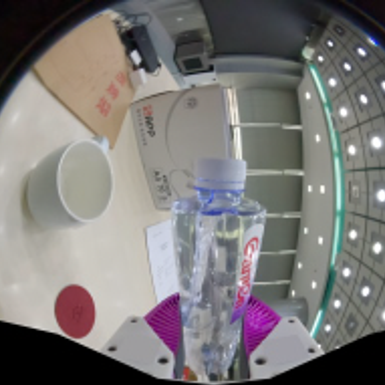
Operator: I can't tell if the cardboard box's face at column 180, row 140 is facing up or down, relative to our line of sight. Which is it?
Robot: down
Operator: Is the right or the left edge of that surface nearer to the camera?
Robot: right
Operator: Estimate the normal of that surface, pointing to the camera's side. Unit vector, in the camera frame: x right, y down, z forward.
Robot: x=-0.20, y=0.46, z=-0.86
